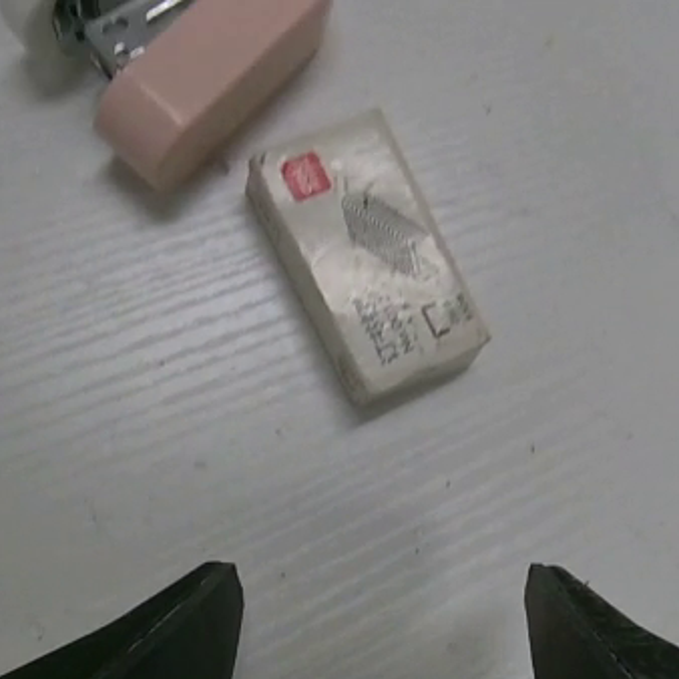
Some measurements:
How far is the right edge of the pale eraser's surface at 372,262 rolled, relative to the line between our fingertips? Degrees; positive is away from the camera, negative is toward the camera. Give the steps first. Normal (right, down, forward): x=0.13, y=-0.24, z=-0.96
Line between the fingertips: x=1.00, y=-0.02, z=-0.09
Result: 13
